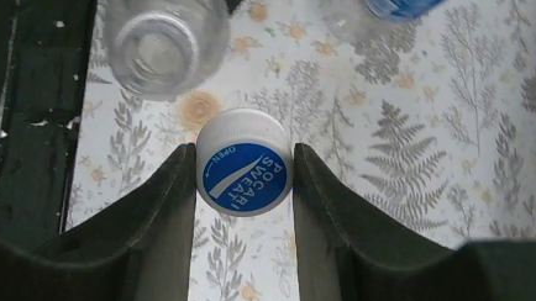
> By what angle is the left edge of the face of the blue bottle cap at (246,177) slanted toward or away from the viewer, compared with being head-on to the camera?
0°
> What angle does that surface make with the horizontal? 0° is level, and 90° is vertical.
30°
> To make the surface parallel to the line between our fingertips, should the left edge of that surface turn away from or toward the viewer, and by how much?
Turn it 1° away from the viewer
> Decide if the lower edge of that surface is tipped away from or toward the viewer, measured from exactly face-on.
Away from the viewer
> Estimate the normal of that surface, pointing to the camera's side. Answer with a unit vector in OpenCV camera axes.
x=0.05, y=0.51, z=-0.86
